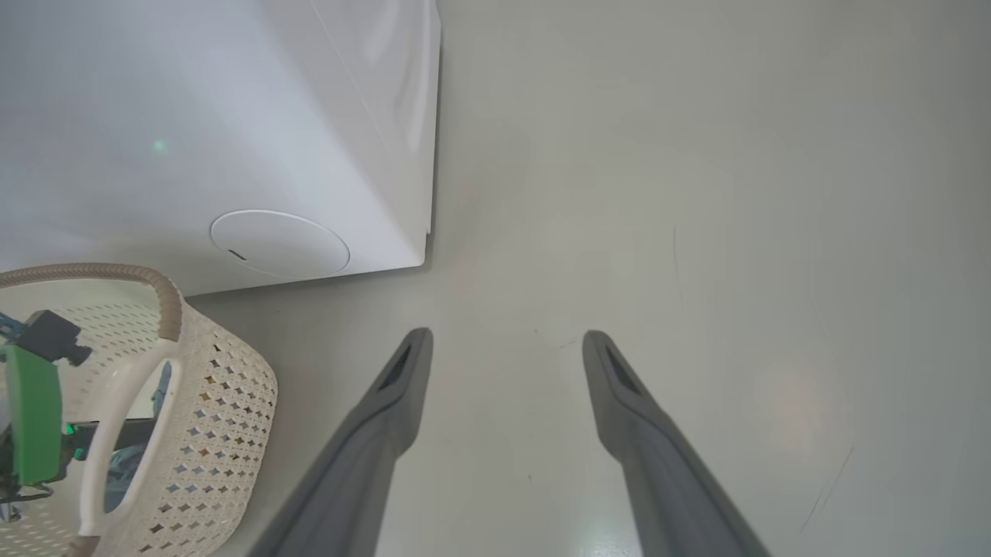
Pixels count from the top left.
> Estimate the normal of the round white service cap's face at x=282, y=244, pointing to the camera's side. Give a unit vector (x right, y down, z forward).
x=0.06, y=0.90, z=-0.44
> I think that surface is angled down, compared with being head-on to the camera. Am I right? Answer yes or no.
yes
